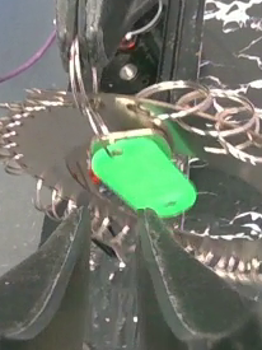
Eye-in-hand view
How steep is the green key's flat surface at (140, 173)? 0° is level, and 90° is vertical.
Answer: 71°
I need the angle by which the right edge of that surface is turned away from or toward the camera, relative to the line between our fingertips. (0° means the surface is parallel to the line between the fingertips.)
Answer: Toward the camera by 2°
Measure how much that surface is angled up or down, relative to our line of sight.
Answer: Down by 48°
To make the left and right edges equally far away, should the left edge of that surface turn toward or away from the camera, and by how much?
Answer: 0°
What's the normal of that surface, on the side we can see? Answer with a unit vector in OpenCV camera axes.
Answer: x=-0.02, y=0.74, z=-0.67
